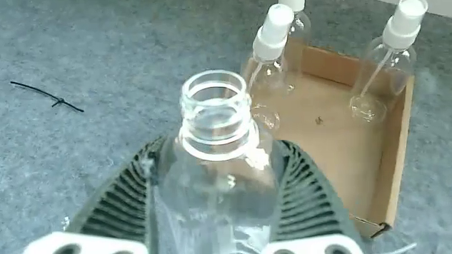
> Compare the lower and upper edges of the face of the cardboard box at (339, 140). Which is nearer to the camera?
lower
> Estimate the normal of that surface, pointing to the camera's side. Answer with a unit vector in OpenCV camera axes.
x=-0.07, y=-0.51, z=-0.86
